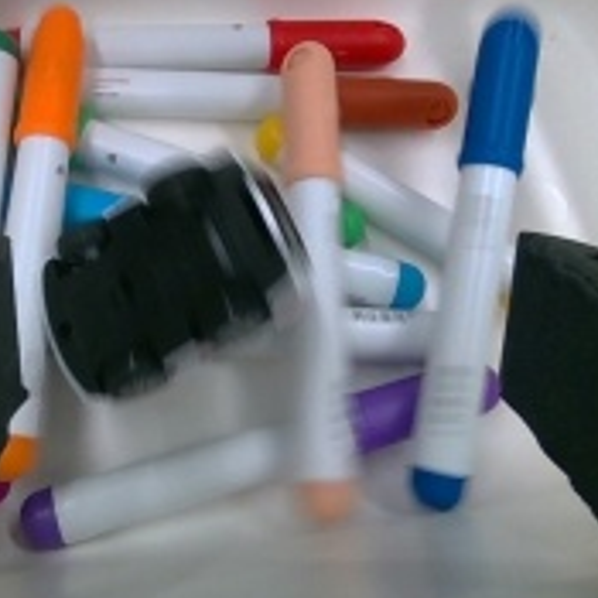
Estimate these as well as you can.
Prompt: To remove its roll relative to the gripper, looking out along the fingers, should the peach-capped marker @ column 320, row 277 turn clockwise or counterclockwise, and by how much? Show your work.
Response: Ends: upper column 312, row 42; lower column 328, row 521
Axis, lower to upper (right, down, forward): [-0.02, -0.99, 0.15]
Fingers: [-0.13, -0.39, 0.91]
Result: 0 degrees

